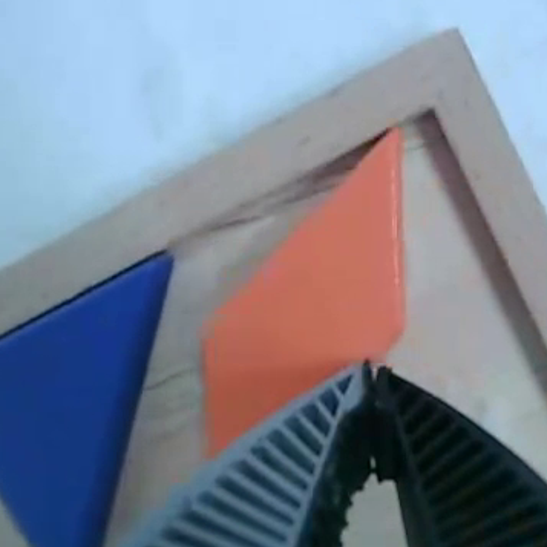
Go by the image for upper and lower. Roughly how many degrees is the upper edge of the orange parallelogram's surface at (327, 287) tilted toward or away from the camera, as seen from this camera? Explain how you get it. Normal (right, down, forward): (-0.18, 0.31, -0.94)
Result: toward by 19°
